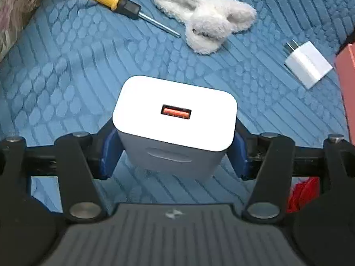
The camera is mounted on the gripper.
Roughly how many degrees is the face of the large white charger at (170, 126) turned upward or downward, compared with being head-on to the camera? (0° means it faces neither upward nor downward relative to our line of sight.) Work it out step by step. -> Normal (right, down, forward): (0.01, -0.31, -0.95)
Result: 19° up
